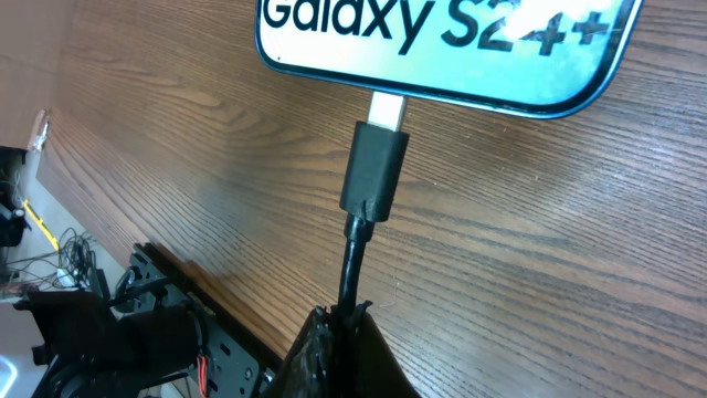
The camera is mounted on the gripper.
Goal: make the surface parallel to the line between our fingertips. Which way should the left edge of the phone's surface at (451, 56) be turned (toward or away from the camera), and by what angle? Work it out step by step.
Normal (right, down, forward): (-0.51, 0.18, -0.84)
Line between the fingertips: (1.00, 0.01, 0.00)
Result: Turn it toward the camera by 31 deg
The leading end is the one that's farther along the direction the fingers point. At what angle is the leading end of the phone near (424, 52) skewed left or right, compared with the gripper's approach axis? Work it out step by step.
Ends: left (255, 39); right (619, 68)
Axis, right to left (right, down, forward): (-0.85, -0.26, 0.46)
Fingers: (0.00, -0.42, 0.91)
Result: Left by 58 deg
